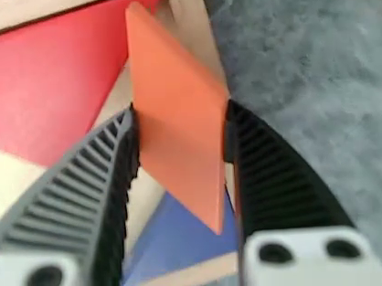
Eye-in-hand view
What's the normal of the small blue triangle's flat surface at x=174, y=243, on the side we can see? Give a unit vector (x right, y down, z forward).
(0.07, 0.44, -0.89)
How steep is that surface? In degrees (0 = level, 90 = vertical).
3 degrees
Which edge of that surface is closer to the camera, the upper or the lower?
the upper edge
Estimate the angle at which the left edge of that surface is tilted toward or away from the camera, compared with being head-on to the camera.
3 degrees toward the camera
